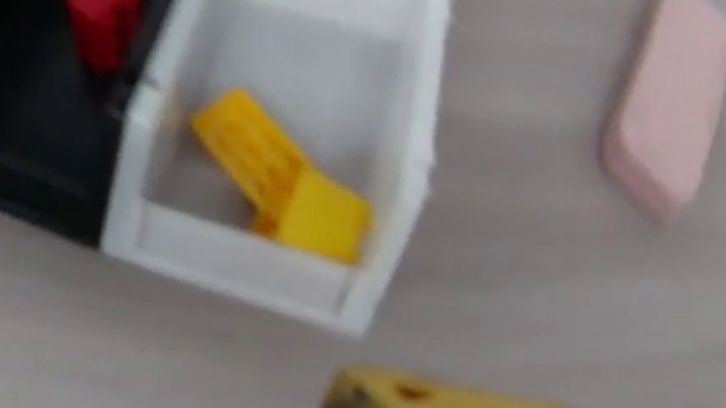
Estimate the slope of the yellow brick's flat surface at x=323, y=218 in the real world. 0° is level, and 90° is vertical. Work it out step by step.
Normal (right, down, forward): [0.48, -0.14, -0.87]
Up: [0.22, -0.40, -0.89]
Result: 21°.
